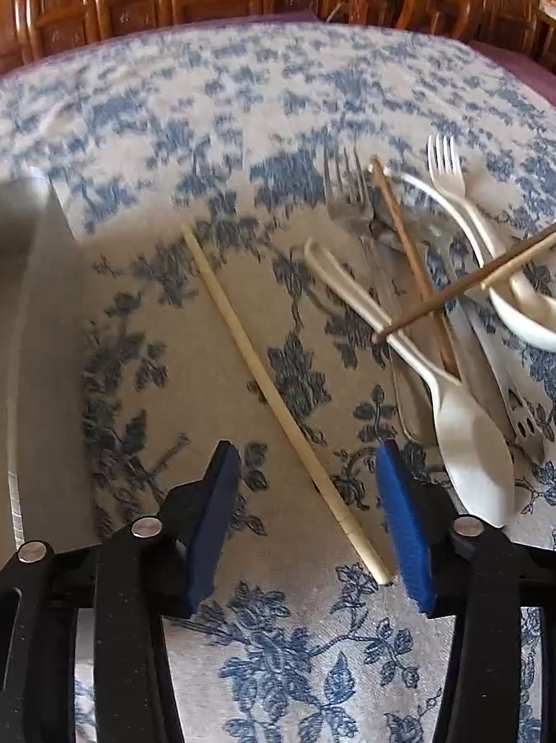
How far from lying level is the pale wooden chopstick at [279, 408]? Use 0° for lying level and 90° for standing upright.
0°
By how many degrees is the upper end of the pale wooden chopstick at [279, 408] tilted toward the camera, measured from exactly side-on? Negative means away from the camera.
-26
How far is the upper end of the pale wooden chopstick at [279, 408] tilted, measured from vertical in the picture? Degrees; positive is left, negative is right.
30
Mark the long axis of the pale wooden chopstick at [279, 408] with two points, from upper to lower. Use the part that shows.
[182, 226] and [386, 585]
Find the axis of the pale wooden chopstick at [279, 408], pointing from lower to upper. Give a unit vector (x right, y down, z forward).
[-0.46, -0.79, 0.41]
